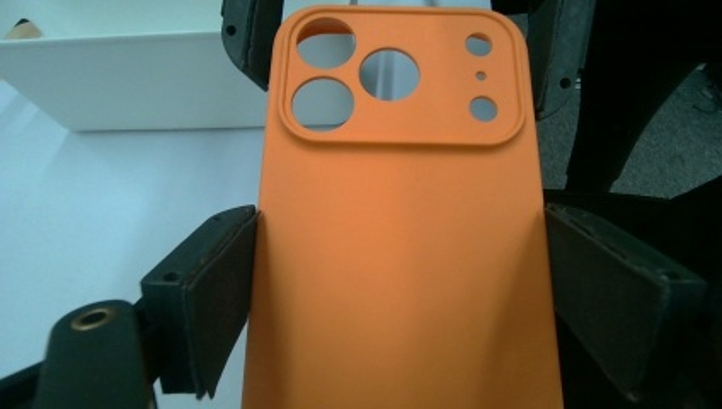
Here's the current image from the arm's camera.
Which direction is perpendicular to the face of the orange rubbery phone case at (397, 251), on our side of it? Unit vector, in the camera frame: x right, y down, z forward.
x=-0.01, y=-0.26, z=-0.97
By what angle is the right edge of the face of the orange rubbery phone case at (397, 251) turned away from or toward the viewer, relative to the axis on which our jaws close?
0 degrees
